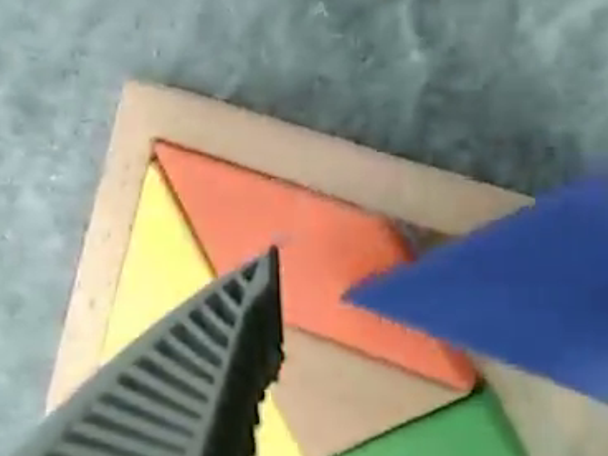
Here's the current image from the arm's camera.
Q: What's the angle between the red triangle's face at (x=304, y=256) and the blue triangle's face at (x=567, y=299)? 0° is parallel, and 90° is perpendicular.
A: 17 degrees
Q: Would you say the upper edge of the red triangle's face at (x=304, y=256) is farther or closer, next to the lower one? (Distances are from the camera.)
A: closer
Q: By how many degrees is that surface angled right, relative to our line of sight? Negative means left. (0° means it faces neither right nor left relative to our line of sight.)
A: -18
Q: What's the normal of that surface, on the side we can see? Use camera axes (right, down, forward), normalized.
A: [-0.31, 0.18, -0.93]
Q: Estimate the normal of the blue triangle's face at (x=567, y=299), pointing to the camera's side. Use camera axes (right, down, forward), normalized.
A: [-0.03, 0.09, -0.99]
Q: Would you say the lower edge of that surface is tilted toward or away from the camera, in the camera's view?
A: away
